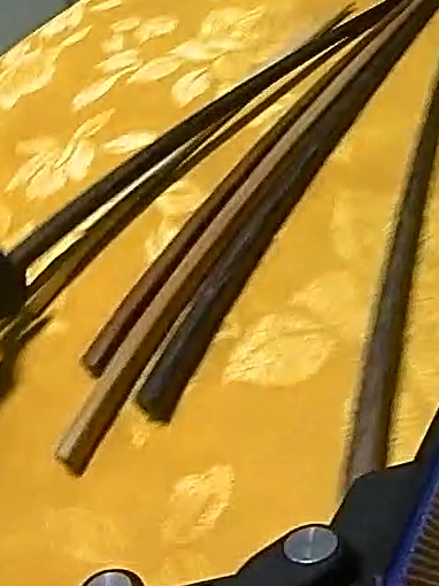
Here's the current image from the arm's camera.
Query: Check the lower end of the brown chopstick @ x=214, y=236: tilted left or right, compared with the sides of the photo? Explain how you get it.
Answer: Ends: lower x=65, y=465; upper x=392, y=24
Result: Left
